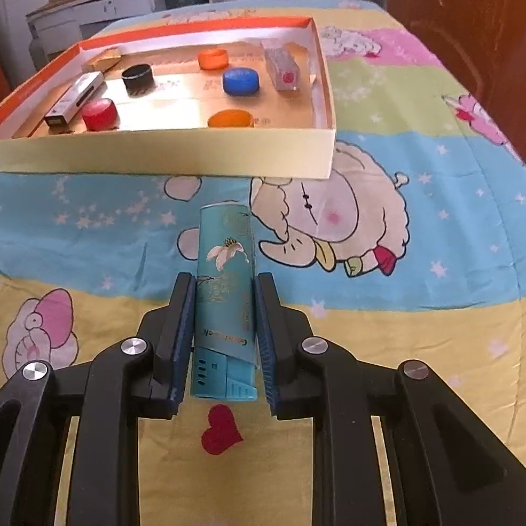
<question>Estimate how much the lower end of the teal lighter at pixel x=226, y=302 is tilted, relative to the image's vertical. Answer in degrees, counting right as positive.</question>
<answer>-1</answer>
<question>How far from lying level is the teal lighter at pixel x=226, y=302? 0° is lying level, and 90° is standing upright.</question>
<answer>7 degrees</answer>
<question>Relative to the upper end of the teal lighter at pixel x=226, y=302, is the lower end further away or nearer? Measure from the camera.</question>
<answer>nearer</answer>
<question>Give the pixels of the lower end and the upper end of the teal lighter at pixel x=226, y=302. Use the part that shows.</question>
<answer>x=225, y=400 and x=228, y=203</answer>
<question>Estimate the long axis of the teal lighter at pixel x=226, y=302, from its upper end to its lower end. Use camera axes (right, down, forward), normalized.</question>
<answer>[0.05, 0.90, -0.44]</answer>
